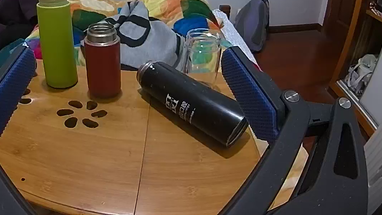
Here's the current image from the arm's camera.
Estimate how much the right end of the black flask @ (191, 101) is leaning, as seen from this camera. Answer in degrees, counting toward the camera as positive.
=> 30
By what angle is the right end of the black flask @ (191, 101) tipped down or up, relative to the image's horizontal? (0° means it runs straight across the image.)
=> 31 degrees down
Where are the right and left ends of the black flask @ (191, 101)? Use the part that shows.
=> (244, 131) and (140, 67)
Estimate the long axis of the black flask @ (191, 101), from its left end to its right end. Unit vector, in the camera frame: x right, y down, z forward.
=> x=0.74, y=0.50, z=-0.45
